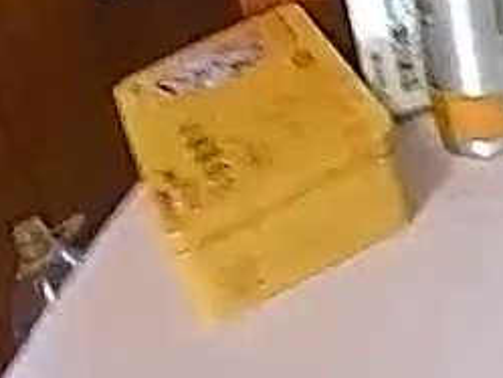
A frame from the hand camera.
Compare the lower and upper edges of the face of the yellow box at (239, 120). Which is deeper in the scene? Upper
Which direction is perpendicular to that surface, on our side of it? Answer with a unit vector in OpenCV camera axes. [-0.32, -0.81, -0.49]
